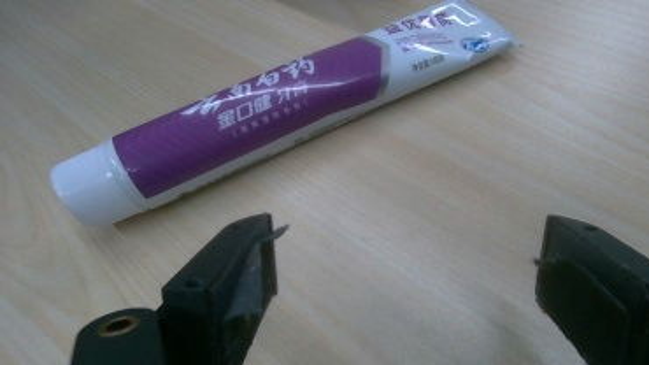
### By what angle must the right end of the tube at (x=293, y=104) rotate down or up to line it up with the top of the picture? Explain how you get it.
Ends: right (x=505, y=15); left (x=62, y=203)
Result: turn it 23° down

